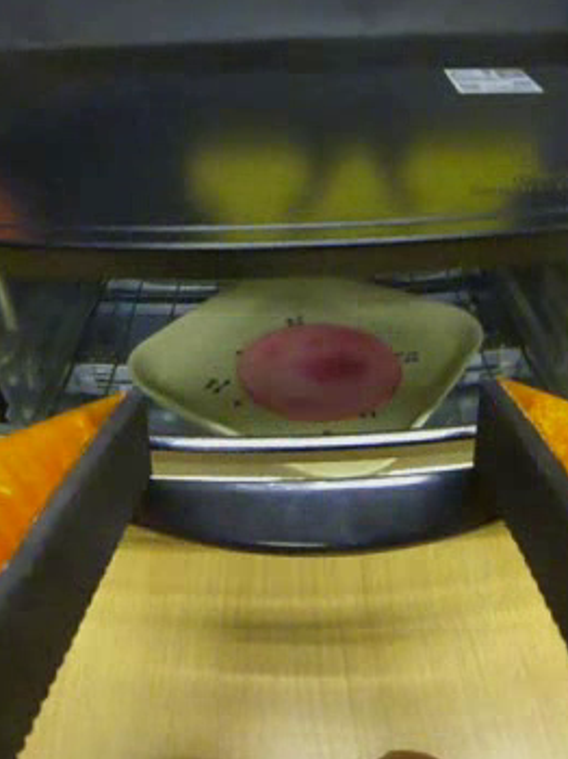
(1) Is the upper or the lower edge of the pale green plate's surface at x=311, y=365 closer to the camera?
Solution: lower
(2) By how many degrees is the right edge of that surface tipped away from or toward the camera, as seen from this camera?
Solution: 0 deg
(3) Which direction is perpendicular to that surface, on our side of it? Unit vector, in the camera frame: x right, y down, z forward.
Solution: (-0.02, -0.59, -0.80)
